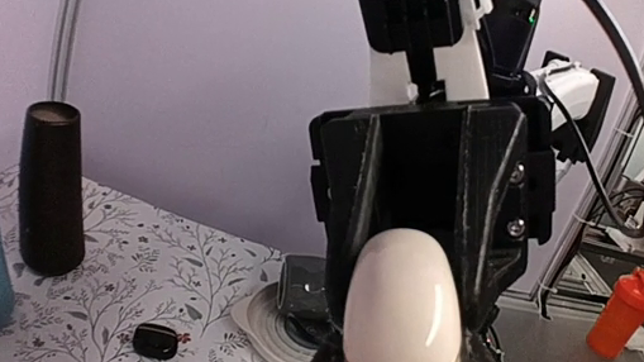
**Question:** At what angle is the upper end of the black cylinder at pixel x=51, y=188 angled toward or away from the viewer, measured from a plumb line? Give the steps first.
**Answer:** Ends: upper x=52, y=102; lower x=57, y=275
Axis, lower to upper (right, down, forward): [0.23, -0.90, -0.38]
Up: [0.27, -0.88, -0.39]
Result: 2 degrees away

